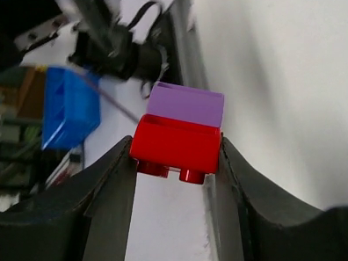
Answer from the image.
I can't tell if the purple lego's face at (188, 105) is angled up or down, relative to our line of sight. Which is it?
Up.
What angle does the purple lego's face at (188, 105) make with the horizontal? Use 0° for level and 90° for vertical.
61 degrees.
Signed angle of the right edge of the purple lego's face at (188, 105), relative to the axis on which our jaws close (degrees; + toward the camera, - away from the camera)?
-4
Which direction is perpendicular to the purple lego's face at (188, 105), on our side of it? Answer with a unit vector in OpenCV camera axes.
(0.03, -0.43, -0.90)
